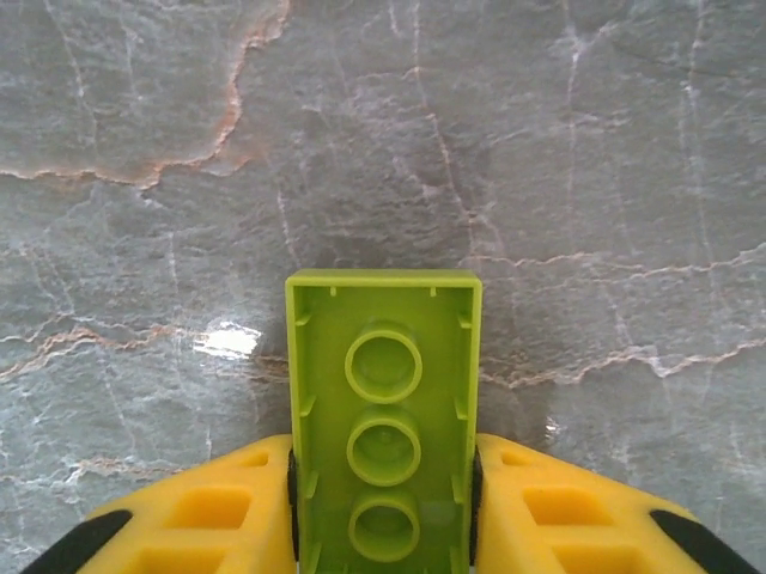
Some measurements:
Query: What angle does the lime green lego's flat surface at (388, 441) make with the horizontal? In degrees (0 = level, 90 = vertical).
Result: 2 deg
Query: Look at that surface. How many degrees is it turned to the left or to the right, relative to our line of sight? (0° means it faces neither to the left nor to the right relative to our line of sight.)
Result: Left by 3 deg
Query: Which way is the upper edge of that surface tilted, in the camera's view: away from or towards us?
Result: Towards
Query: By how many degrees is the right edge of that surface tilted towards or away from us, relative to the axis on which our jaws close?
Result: Towards by 2 deg
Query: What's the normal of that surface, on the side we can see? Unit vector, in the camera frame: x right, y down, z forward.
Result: [-0.05, 0.16, -0.99]
